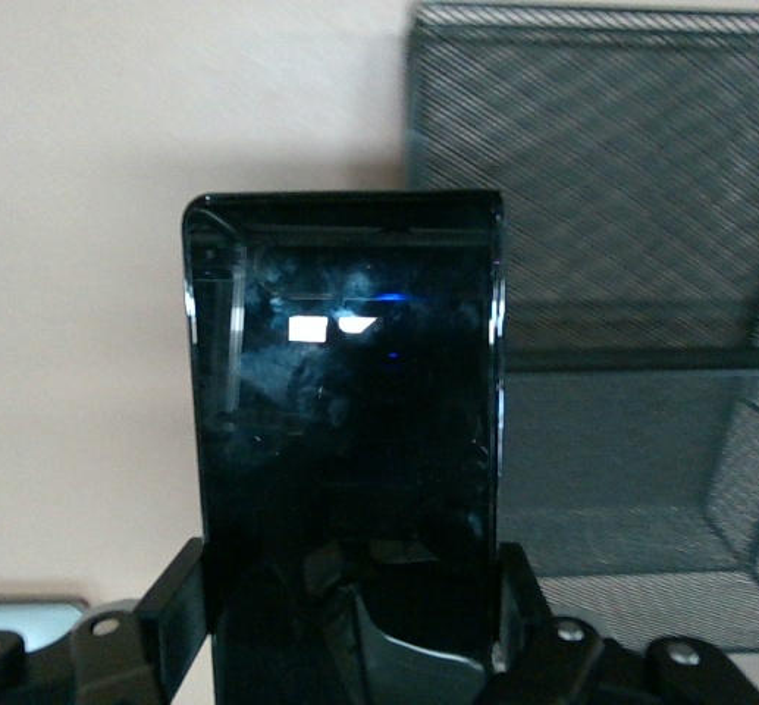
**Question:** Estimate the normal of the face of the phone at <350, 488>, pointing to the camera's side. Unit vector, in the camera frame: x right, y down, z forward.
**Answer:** (-0.05, 0.17, -0.98)

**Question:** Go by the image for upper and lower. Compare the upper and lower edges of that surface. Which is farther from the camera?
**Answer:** The lower edge

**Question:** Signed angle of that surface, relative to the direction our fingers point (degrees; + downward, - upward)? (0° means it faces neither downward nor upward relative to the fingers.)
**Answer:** 3

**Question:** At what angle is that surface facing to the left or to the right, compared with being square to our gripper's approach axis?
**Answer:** To the left by 2 degrees

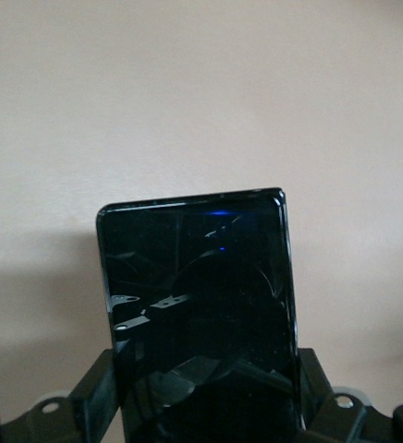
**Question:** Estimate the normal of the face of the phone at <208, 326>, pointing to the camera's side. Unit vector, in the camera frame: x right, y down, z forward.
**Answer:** (-0.12, 0.06, -0.99)

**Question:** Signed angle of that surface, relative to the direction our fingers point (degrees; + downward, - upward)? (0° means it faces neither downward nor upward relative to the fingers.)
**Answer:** -1

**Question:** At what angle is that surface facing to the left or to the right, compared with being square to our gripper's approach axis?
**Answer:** To the left by 2 degrees

